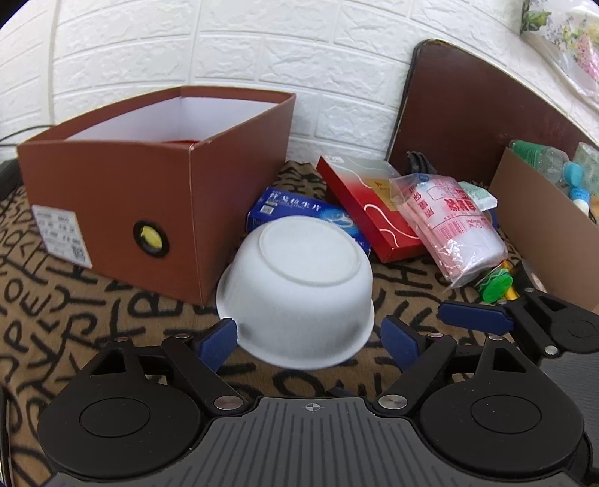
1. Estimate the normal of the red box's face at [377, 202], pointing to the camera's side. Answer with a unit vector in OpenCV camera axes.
x=0.26, y=-0.67, z=-0.69
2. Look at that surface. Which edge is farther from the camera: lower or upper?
Upper.
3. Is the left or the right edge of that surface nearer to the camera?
Left.
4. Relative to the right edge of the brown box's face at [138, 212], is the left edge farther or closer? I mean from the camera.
Farther.
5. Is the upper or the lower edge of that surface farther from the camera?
Lower.
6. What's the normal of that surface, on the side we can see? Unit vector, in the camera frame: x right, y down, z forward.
x=-0.15, y=0.58, z=-0.80
